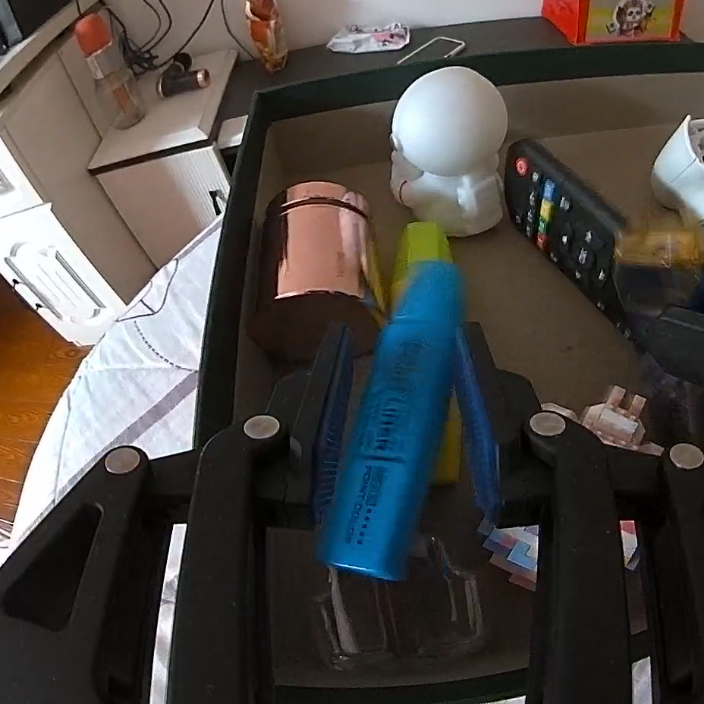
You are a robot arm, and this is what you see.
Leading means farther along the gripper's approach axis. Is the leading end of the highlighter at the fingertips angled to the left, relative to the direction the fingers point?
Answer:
nope
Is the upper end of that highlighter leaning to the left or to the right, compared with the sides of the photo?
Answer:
right
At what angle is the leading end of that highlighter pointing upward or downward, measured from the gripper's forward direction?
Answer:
33° up
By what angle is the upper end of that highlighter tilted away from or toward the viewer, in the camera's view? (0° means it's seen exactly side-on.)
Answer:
19° away
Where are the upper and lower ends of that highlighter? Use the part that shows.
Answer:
<444, 261> and <356, 574>
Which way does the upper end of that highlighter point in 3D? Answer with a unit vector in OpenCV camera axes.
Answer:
x=0.30, y=-0.87, z=0.39
